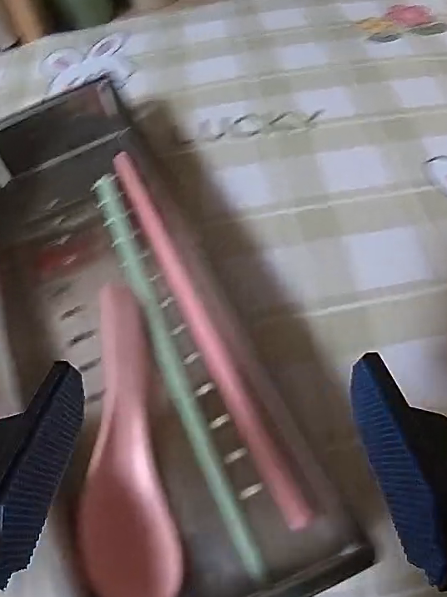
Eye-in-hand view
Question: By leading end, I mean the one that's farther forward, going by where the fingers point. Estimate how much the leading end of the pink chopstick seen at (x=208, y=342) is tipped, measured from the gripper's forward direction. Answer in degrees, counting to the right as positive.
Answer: -27

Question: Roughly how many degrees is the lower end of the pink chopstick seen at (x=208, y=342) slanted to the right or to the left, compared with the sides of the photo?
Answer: Right by 26°

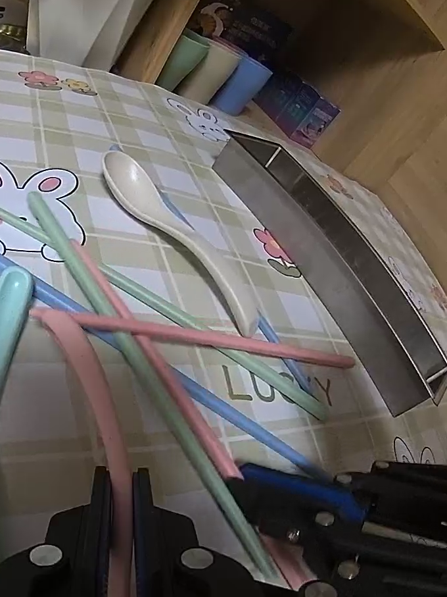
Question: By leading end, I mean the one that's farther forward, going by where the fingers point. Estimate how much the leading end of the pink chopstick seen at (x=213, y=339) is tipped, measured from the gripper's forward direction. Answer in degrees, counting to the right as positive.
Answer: 70

